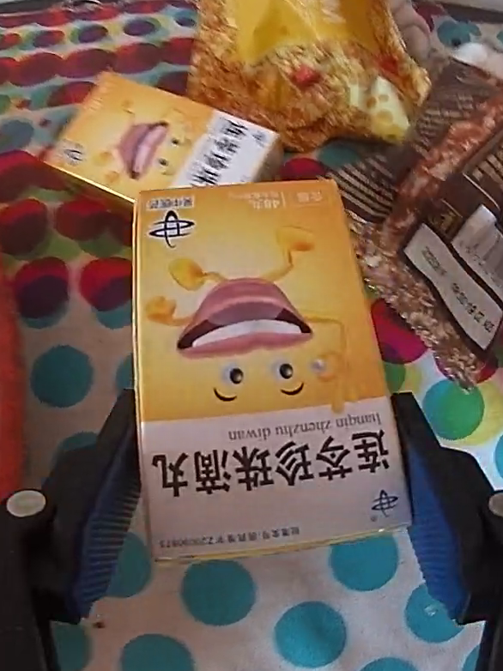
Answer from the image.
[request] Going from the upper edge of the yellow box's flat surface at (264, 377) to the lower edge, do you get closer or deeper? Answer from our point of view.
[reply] closer
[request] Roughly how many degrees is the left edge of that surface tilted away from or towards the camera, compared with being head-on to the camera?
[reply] 4° towards
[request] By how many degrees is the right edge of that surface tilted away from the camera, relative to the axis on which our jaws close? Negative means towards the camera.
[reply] 3
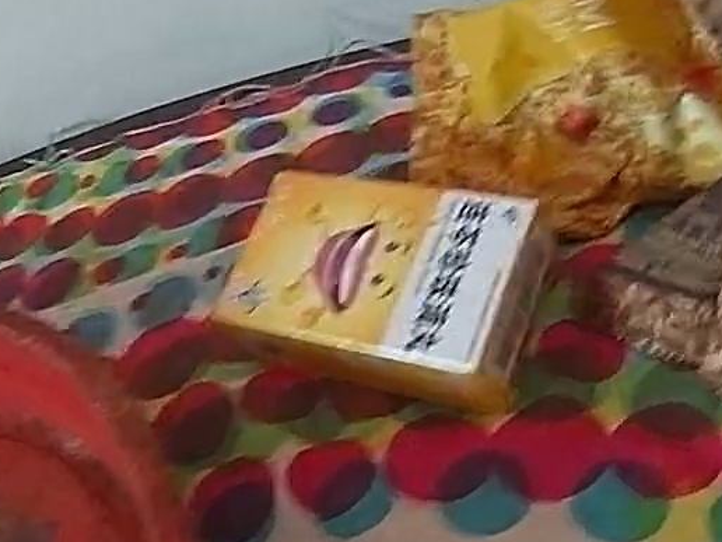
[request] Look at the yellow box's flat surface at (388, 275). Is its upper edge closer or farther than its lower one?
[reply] farther
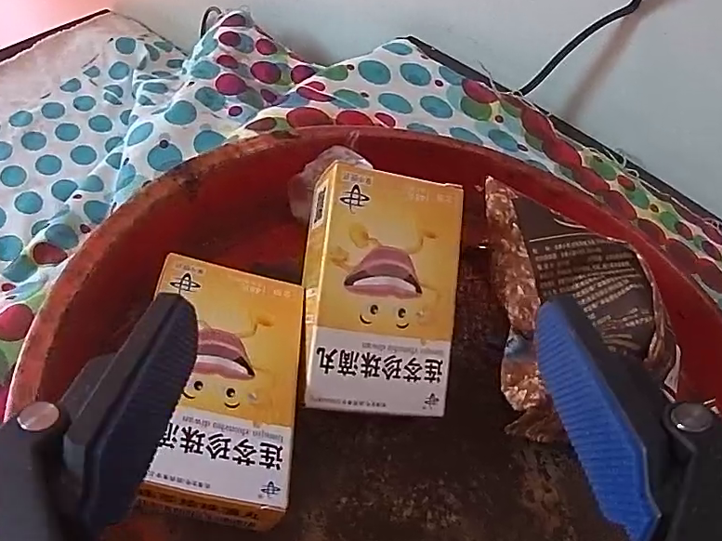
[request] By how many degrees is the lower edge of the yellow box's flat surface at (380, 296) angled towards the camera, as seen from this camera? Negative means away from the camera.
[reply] 5
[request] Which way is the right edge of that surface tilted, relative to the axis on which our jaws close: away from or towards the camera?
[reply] away
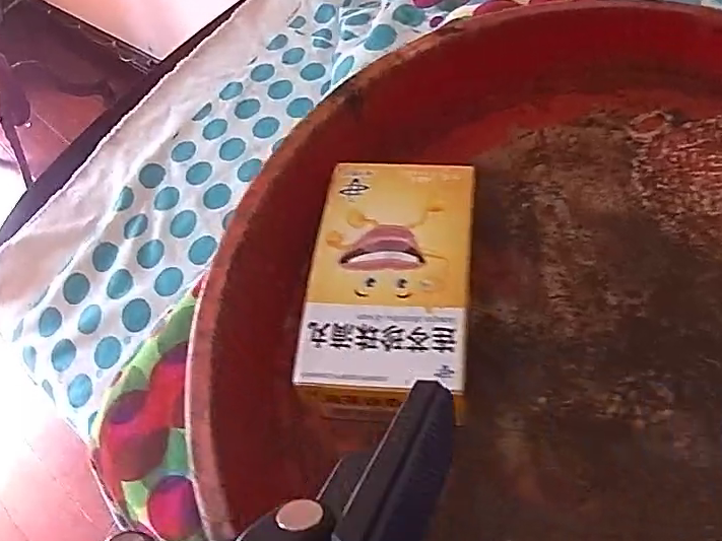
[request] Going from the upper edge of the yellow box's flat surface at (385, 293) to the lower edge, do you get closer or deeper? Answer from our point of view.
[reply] closer
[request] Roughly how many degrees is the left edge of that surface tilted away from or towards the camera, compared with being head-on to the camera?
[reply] 9° away
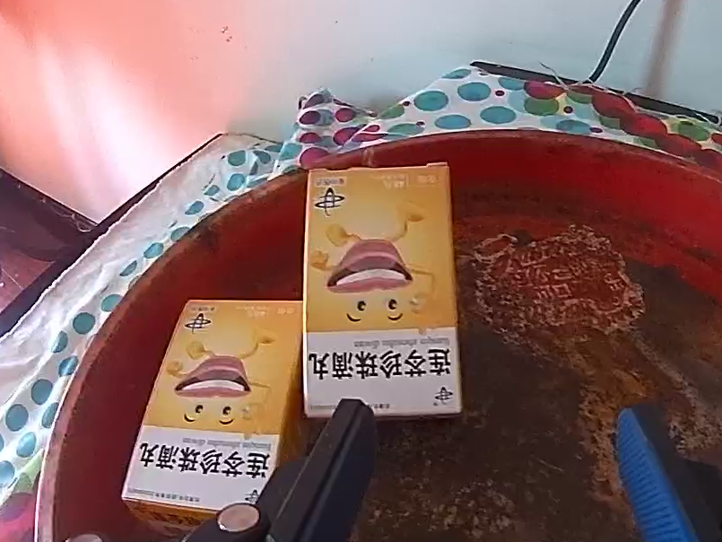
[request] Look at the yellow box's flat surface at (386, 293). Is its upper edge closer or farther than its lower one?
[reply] farther
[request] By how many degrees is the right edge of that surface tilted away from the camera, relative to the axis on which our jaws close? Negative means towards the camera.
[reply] 5
